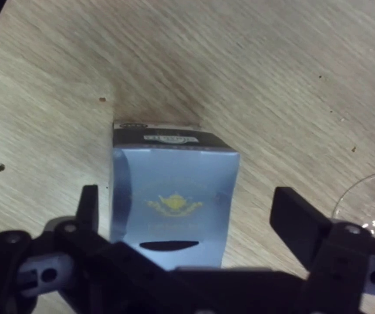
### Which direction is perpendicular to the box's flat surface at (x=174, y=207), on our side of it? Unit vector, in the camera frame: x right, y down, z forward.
x=0.24, y=0.24, z=-0.94

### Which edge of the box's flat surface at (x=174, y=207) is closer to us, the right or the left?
Left.

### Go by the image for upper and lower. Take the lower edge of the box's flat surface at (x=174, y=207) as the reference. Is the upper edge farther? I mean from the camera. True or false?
False.

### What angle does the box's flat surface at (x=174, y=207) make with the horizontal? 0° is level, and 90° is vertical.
4°.

